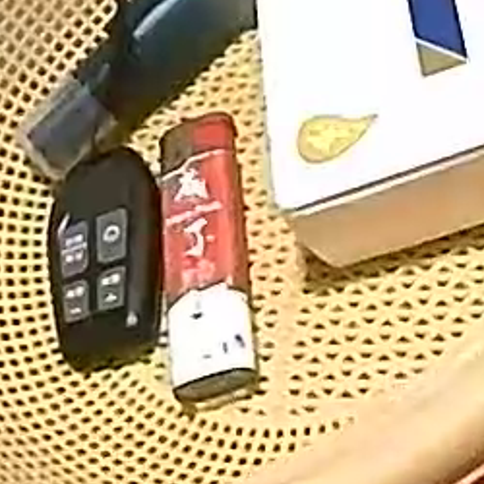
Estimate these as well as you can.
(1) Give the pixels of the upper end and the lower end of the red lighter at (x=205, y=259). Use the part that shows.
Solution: (x=194, y=115) and (x=219, y=402)
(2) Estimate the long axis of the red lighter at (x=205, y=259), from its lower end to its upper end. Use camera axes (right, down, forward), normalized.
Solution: (-0.09, -0.84, 0.54)
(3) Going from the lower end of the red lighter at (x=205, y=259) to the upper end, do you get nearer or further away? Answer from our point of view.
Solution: Further away.
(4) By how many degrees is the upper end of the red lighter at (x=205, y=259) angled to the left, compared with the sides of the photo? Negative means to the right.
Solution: 5
